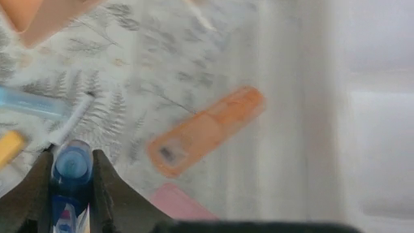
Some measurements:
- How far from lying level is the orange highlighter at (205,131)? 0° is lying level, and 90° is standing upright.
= 1°
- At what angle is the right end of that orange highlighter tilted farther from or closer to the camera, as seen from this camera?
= farther from the camera by 19°
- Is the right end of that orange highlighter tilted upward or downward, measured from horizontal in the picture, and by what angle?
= upward by 35°
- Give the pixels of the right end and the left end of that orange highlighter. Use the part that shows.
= (260,93) and (155,166)
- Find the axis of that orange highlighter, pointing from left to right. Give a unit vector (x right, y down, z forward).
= (0.76, -0.56, 0.35)
